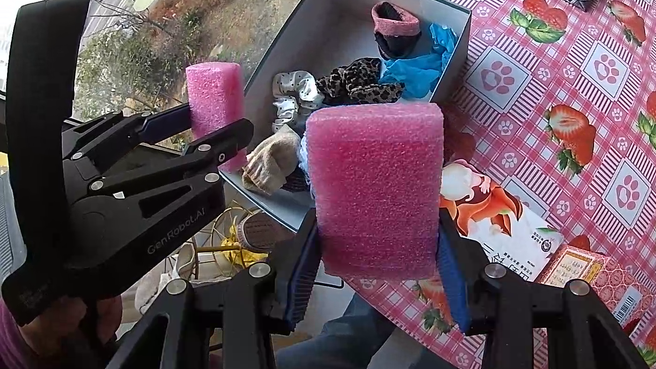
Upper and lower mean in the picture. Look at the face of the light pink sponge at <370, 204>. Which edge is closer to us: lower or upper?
the upper edge

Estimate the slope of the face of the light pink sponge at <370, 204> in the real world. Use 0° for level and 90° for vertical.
25 degrees

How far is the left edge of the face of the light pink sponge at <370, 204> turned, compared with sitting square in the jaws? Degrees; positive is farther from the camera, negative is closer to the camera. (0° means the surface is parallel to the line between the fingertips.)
3

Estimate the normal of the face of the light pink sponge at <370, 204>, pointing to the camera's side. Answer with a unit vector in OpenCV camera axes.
x=-0.22, y=0.36, z=-0.91

